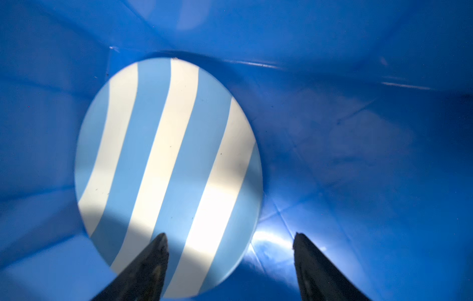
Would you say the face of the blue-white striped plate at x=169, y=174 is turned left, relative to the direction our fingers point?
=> Yes.
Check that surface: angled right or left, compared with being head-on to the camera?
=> Left.
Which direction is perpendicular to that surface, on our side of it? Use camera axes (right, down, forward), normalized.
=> x=-0.25, y=0.04, z=-0.97
